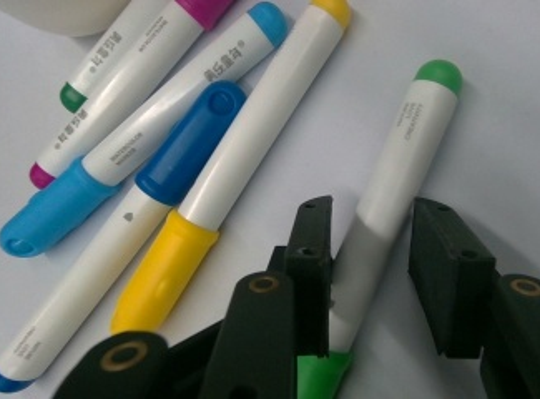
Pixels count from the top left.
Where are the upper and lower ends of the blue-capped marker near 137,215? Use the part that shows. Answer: 234,83 and 3,392
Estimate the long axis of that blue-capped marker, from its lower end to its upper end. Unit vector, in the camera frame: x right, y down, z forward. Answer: [0.60, -0.78, -0.18]
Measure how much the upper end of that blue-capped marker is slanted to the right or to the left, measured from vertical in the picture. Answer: 37 degrees to the right
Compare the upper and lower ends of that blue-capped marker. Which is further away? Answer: the lower end
